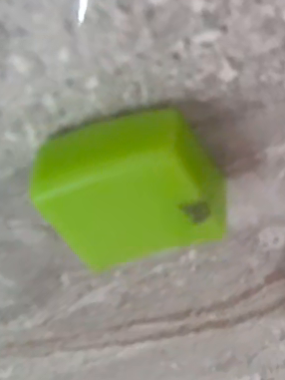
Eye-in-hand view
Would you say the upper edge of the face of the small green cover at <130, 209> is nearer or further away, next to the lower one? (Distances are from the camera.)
Nearer
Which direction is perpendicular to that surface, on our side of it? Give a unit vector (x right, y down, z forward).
[-0.06, 0.79, -0.61]
